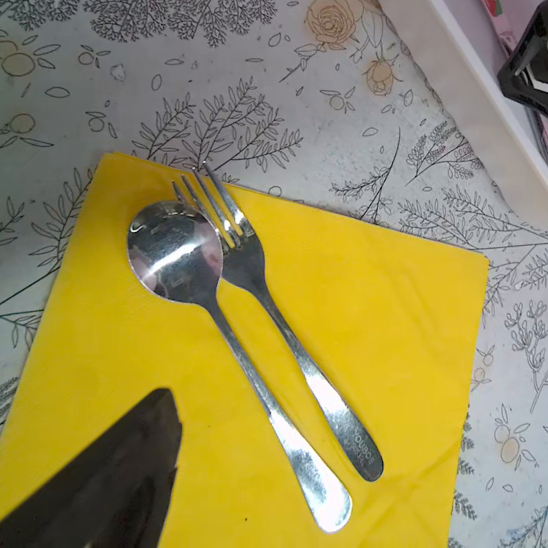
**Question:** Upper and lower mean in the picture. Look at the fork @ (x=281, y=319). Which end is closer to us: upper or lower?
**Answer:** the upper end

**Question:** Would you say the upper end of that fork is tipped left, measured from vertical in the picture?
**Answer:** yes

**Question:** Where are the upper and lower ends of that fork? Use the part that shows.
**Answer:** (x=196, y=170) and (x=375, y=481)

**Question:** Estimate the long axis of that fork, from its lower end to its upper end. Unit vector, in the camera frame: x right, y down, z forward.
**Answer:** x=-0.53, y=-0.84, z=-0.09

